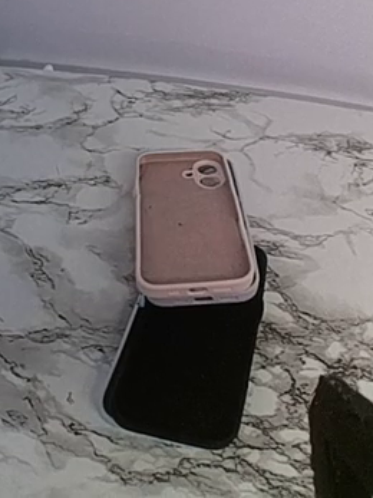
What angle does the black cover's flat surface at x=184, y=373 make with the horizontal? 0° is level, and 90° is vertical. 3°
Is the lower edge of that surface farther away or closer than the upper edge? Closer
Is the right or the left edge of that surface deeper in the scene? Right
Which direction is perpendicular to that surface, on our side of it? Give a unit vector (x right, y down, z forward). (0.16, -0.56, -0.82)
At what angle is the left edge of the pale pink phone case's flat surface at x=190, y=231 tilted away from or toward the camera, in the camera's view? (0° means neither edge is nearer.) Toward by 2°
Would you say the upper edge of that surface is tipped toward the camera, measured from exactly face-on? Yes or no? No
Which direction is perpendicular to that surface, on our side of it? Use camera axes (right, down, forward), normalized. (0.02, -0.68, -0.73)
